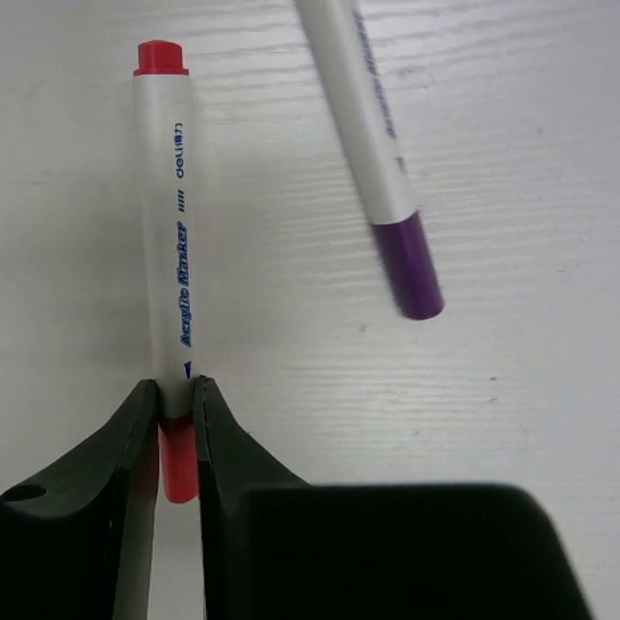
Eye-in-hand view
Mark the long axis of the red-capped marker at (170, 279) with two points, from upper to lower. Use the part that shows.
(160, 40) and (179, 502)
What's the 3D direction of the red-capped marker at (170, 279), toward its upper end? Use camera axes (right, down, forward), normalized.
x=0.03, y=-0.97, z=-0.25
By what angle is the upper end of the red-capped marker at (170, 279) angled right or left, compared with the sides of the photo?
left by 2°
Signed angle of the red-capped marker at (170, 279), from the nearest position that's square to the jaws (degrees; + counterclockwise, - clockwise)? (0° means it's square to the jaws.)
1
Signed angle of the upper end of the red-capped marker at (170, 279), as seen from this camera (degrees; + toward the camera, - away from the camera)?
13
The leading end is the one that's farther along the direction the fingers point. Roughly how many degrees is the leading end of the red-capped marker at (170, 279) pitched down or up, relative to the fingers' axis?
up by 56°
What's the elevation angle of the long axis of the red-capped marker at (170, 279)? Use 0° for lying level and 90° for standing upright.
4°
